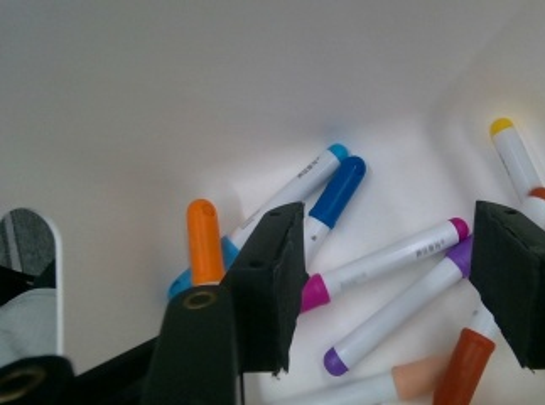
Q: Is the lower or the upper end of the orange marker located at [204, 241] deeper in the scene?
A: Upper.
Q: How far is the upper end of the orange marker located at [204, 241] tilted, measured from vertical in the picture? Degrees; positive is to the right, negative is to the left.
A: -6
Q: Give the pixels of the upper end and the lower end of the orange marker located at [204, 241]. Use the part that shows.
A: [199, 199] and [208, 284]
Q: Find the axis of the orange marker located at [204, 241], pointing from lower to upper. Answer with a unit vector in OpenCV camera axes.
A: x=-0.15, y=-0.92, z=0.35
